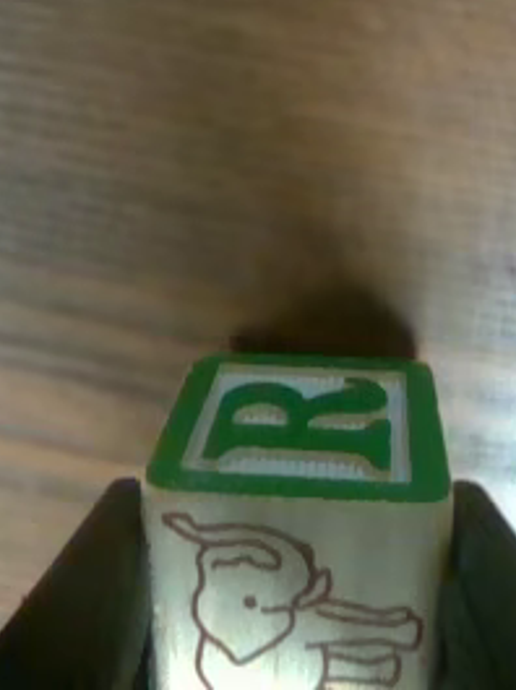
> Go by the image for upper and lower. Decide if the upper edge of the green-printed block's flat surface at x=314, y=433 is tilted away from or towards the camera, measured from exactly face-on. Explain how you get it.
Normal (right, down, forward): [0.00, -0.89, -0.46]
Result: away from the camera
